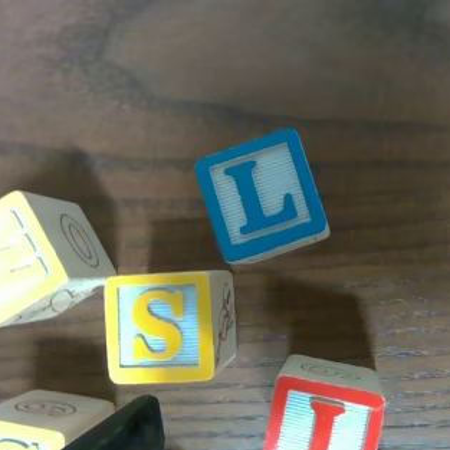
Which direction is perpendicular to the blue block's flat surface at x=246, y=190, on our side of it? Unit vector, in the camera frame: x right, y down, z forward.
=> (-0.24, -0.10, -0.97)
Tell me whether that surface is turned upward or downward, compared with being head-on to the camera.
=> Up
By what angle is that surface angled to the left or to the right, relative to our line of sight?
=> 11° left
